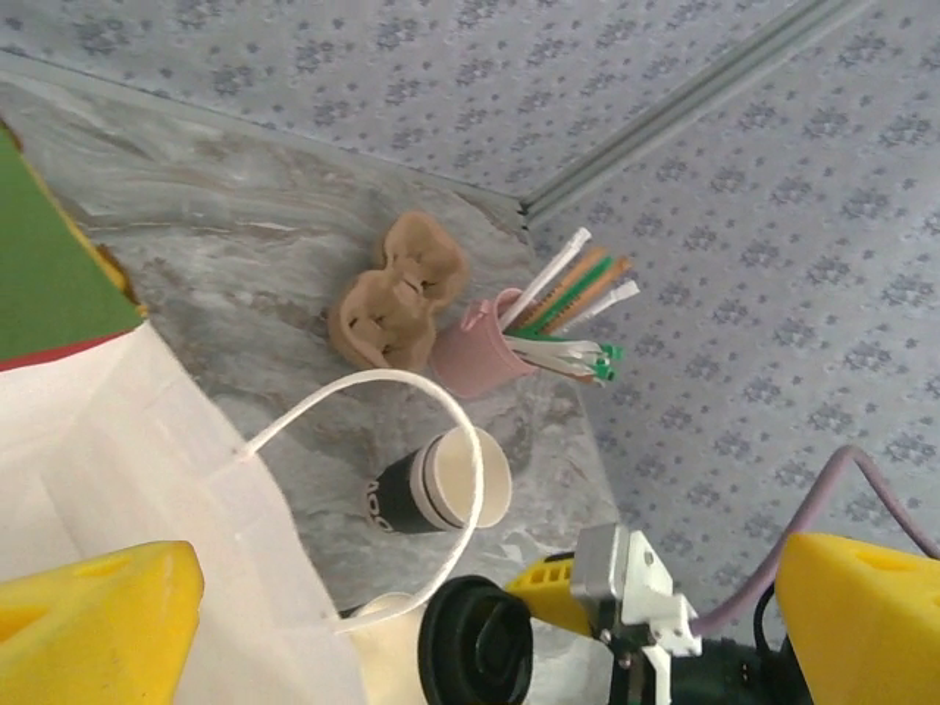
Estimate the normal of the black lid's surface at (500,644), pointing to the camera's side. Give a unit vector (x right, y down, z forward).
[0.70, -0.38, -0.60]

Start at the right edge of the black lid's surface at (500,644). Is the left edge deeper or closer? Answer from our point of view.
Closer

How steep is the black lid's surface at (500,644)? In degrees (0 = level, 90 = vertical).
3 degrees

